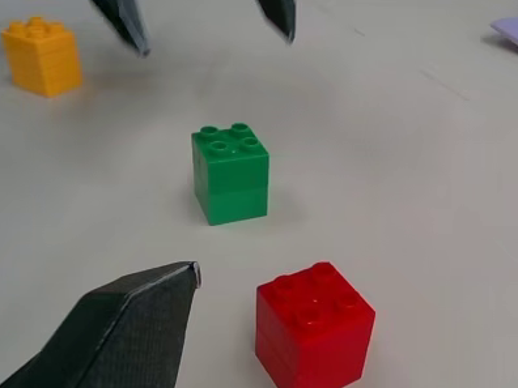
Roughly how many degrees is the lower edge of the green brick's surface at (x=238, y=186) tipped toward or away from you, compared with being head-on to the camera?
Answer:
Away from me by 30 degrees.
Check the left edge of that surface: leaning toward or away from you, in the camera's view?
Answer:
Toward me.
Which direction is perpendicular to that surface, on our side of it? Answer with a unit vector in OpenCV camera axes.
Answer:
(0.33, 0.49, -0.81)
